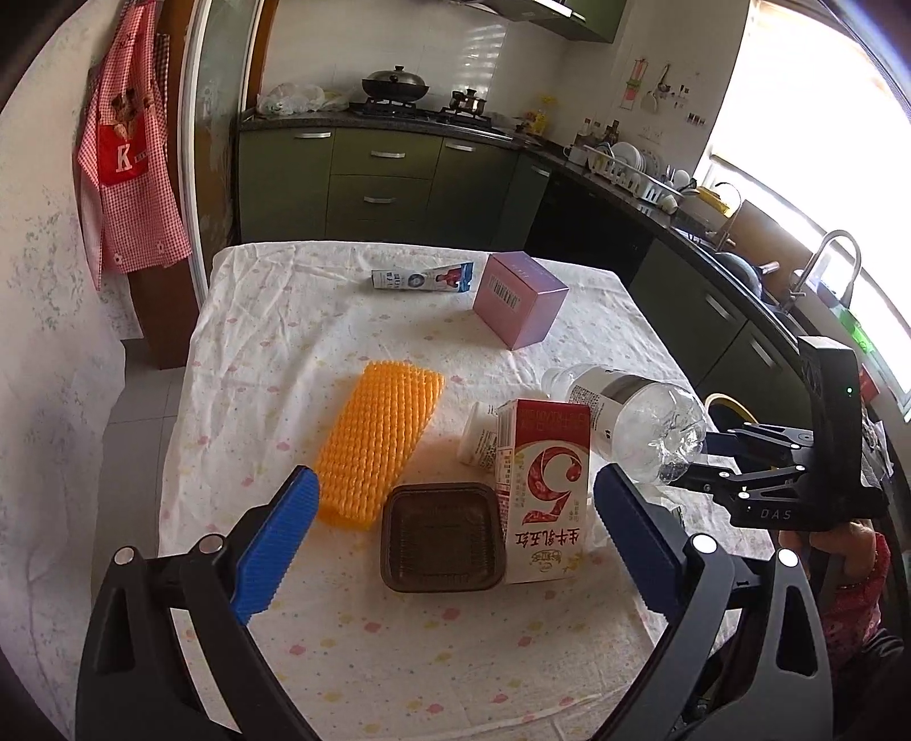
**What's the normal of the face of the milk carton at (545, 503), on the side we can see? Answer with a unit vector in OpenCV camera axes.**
x=0.13, y=-0.24, z=-0.96

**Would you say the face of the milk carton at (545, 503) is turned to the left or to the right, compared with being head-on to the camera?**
Right

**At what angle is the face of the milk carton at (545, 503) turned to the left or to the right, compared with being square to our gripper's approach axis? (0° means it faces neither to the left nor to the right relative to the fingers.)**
Right by 7 deg

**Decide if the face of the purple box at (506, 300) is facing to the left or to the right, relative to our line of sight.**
Left

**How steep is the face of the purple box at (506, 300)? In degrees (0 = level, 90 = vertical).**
90 deg

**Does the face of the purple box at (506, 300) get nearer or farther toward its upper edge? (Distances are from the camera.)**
Nearer

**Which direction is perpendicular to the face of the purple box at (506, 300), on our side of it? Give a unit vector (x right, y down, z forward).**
x=-0.80, y=0.27, z=-0.54

